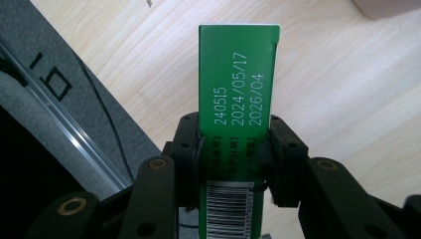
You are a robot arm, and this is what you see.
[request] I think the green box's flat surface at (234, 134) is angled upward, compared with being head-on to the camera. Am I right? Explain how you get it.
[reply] Normal (right, down, forward): x=-0.05, y=0.20, z=-0.98
Result: No.
